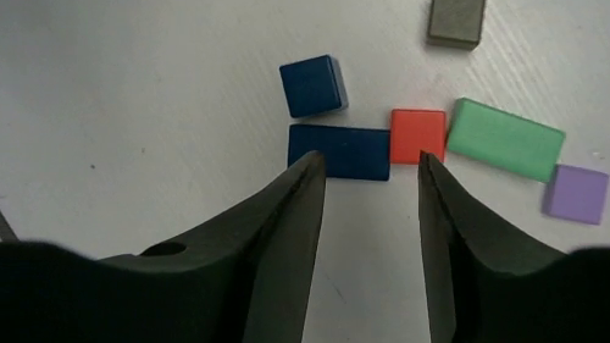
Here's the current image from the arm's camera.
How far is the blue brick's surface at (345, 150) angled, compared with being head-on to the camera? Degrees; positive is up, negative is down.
-6
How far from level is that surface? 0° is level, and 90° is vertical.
1°
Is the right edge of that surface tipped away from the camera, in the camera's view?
no
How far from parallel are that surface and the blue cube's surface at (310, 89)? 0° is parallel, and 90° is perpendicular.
1°
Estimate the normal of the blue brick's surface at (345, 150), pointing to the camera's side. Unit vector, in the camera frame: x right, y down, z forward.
[-0.24, 0.15, -0.96]
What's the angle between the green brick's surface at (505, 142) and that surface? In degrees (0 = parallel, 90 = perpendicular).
1°
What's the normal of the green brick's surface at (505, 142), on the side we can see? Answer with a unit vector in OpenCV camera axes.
[-0.23, 0.13, -0.96]
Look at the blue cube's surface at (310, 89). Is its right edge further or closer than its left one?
closer
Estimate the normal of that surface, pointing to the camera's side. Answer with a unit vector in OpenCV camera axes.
[-0.24, 0.16, -0.96]
